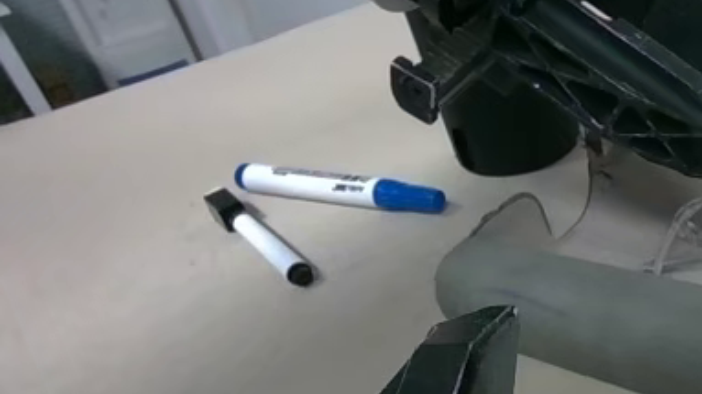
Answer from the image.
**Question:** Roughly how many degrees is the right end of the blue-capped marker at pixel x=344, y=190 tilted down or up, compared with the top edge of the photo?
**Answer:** 7 deg down.

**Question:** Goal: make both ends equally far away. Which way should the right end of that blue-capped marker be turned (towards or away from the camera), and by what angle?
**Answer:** Turn it 47 deg away from the camera.

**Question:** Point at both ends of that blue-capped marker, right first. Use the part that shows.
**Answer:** x=445, y=202 and x=235, y=176

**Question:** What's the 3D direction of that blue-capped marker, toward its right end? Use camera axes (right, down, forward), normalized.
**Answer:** (0.70, 0.09, -0.71)

